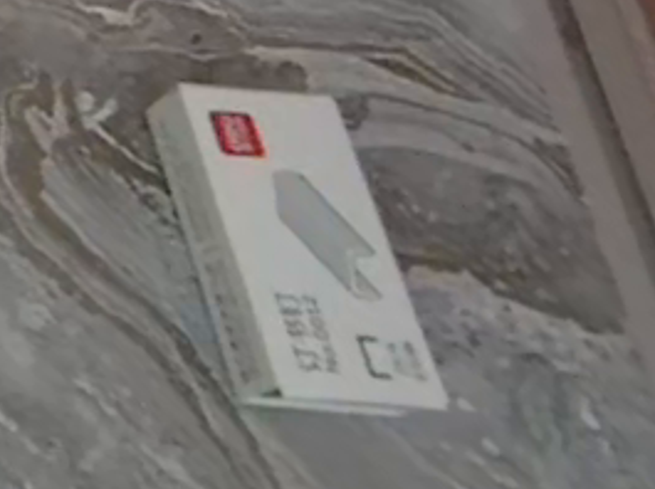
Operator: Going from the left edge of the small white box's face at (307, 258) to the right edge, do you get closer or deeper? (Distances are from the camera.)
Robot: Deeper.
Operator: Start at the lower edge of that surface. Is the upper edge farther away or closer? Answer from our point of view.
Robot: Farther away.
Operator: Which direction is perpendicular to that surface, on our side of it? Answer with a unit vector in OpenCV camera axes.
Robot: [0.52, -0.30, -0.80]
